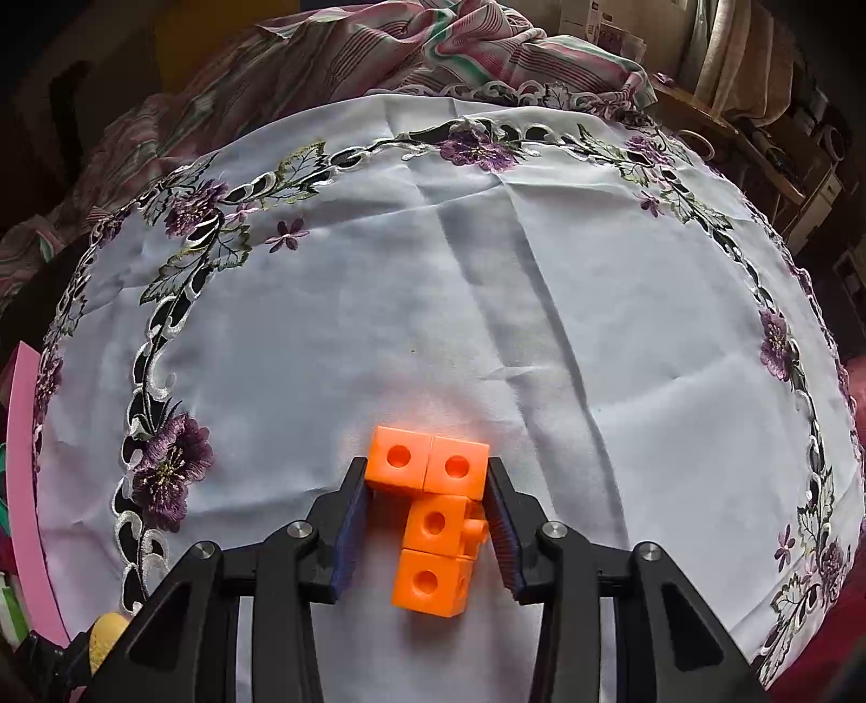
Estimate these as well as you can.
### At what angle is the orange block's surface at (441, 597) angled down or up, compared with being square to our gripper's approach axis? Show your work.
Normal (right, down, forward): x=-0.17, y=-0.50, z=-0.85
Fingers: x=-0.02, y=-0.18, z=0.98
Result: up by 41 degrees

